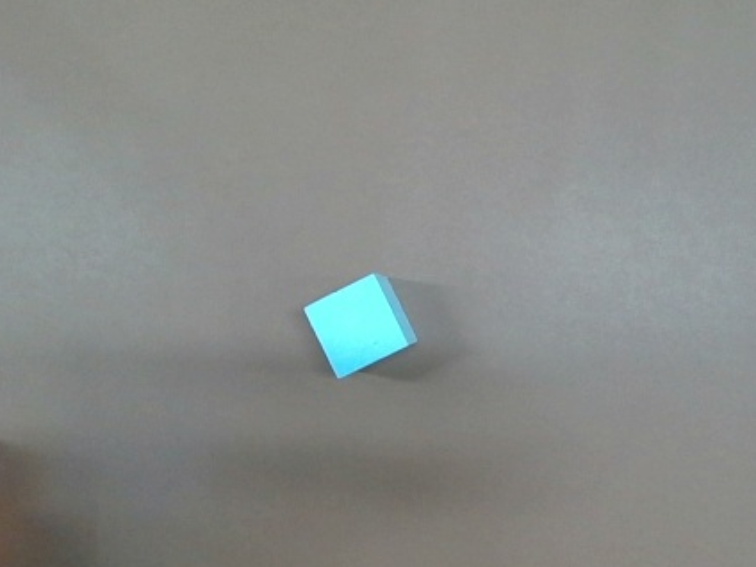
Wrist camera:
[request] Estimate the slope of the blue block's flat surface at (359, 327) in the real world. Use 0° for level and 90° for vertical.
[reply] 1 degree.
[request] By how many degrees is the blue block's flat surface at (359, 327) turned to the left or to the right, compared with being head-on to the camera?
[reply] To the left by 12 degrees.
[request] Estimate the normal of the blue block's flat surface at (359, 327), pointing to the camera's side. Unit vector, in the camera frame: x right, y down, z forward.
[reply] [-0.19, -0.03, -0.98]
